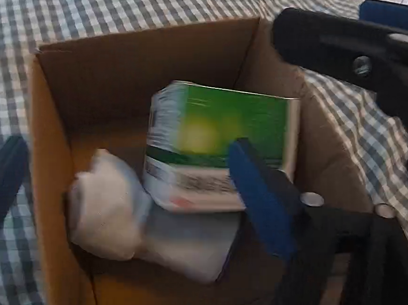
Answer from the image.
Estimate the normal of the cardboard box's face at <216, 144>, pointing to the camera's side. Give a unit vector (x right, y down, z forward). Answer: [0.31, 0.10, -0.95]
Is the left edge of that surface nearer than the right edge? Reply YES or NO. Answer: YES
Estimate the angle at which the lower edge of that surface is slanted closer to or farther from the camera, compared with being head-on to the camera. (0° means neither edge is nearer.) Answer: 4° farther from the camera.
